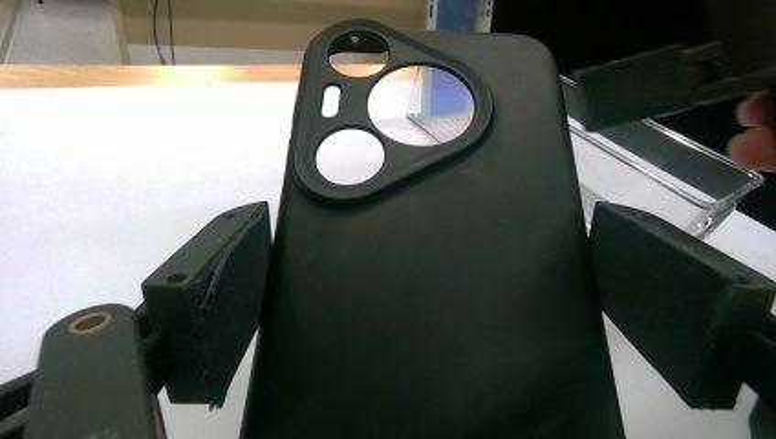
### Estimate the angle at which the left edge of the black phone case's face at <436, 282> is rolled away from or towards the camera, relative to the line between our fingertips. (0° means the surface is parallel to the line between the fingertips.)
Away by 1°

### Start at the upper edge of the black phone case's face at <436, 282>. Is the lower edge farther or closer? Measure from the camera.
Closer

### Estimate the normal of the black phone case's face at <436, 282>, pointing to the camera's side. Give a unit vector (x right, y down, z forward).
x=-0.02, y=-0.34, z=-0.94

